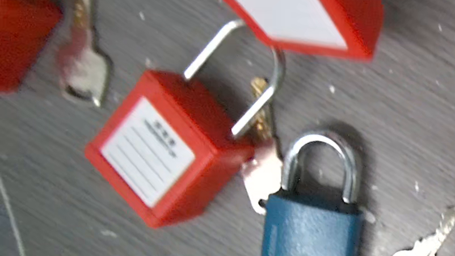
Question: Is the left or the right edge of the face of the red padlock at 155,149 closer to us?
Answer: right

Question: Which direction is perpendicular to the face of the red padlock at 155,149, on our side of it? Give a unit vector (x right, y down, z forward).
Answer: x=-0.67, y=0.05, z=-0.74

